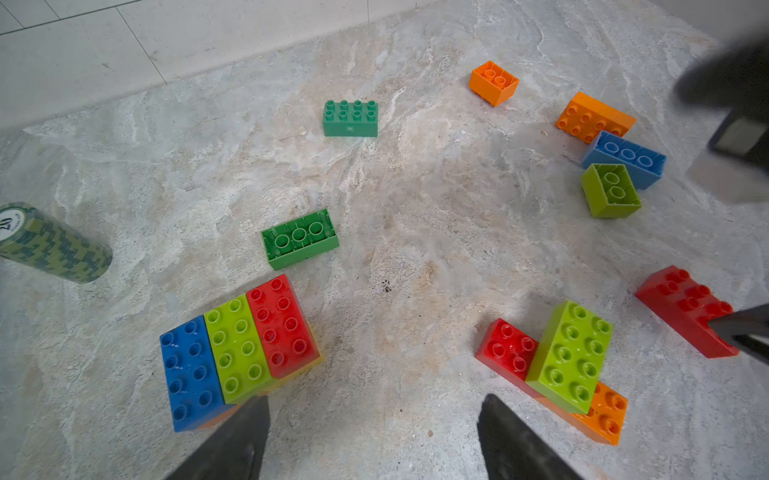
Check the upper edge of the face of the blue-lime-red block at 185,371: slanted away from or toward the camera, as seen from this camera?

away from the camera

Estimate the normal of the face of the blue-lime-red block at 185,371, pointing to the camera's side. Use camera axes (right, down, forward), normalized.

(0.00, -0.50, -0.87)

